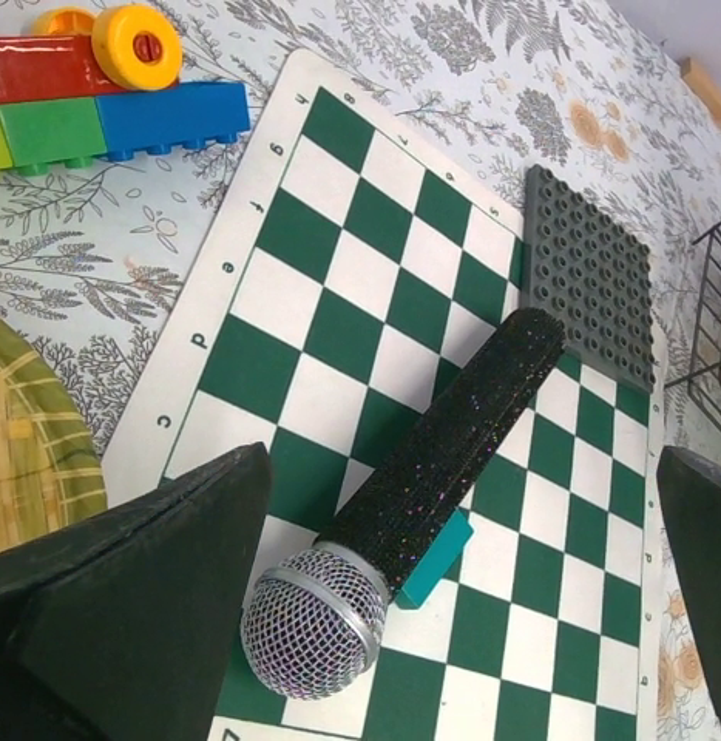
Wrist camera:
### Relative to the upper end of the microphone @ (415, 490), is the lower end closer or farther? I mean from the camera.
closer

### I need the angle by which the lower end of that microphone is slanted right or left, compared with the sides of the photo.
left by 36°

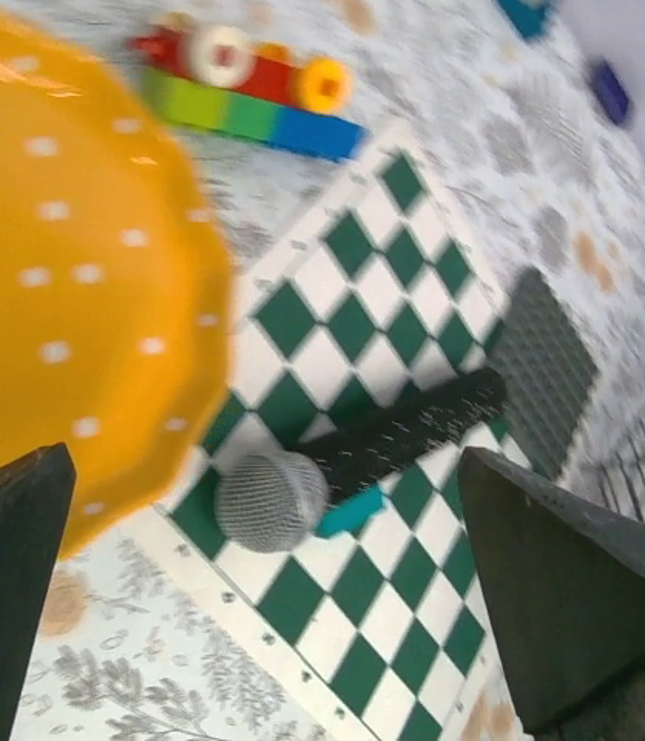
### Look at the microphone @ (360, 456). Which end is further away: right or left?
right

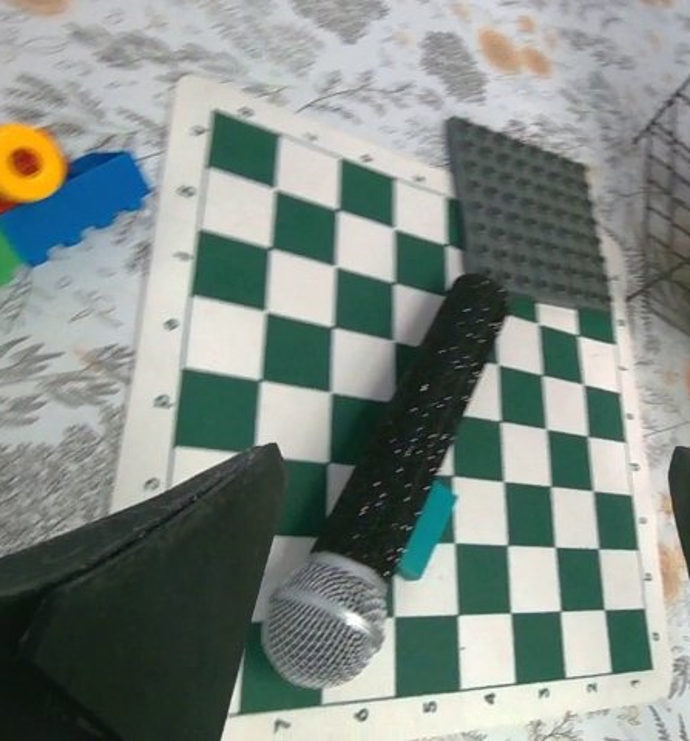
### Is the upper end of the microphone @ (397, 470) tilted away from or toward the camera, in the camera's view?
away

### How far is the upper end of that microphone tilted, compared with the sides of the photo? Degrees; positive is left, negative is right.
-25

